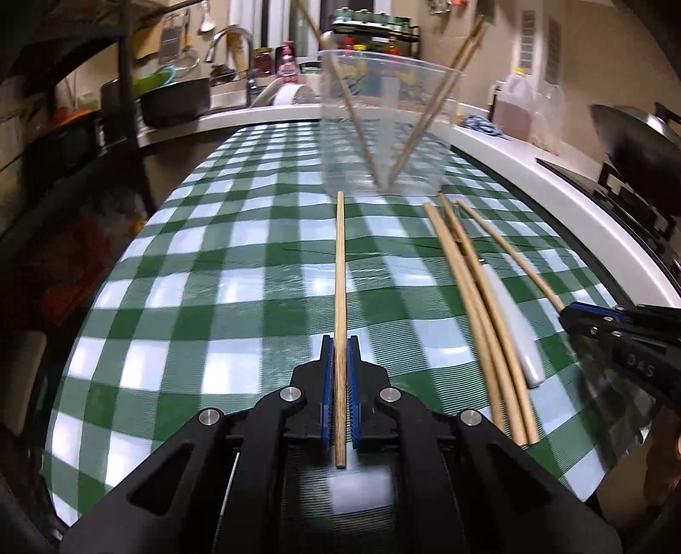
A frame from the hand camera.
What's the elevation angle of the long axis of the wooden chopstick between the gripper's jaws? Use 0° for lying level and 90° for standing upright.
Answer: 1 degree
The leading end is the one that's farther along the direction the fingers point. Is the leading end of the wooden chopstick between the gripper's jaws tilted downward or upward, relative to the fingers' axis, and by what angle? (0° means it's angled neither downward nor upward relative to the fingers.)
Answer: up by 26 degrees
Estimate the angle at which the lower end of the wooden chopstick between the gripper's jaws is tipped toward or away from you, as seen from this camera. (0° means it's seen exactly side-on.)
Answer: toward by 51 degrees
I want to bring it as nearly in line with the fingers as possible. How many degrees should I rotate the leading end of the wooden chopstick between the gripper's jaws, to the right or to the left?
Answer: 0 degrees
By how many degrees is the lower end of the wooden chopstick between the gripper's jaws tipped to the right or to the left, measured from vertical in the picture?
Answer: 0 degrees
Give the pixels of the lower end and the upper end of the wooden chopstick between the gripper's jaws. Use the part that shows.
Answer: <341, 468> and <339, 191>
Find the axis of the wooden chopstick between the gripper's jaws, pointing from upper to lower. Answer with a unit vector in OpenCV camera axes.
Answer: x=0.00, y=0.66, z=-0.75
